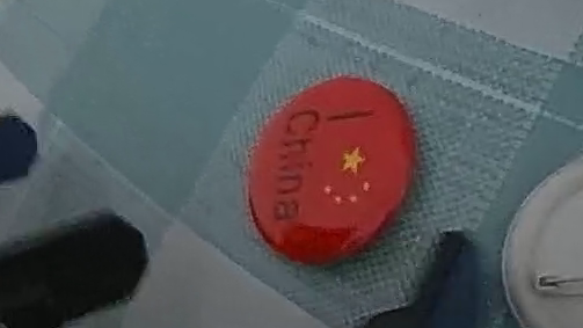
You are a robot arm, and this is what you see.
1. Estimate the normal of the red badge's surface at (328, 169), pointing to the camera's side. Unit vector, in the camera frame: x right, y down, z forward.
(-0.54, -0.38, -0.75)
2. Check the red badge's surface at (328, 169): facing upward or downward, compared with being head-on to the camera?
Up.
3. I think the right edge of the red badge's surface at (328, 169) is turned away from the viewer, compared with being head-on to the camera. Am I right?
Nope.
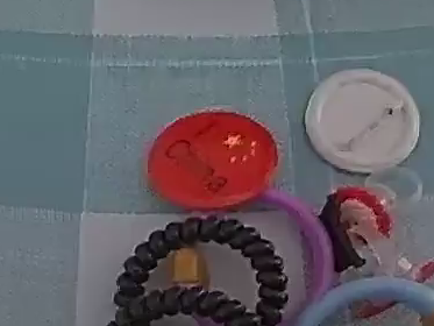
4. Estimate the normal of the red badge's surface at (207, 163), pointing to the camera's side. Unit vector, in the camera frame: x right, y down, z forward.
(-0.02, -0.49, -0.87)
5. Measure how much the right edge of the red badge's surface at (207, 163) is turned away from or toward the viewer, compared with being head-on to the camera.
2 degrees toward.
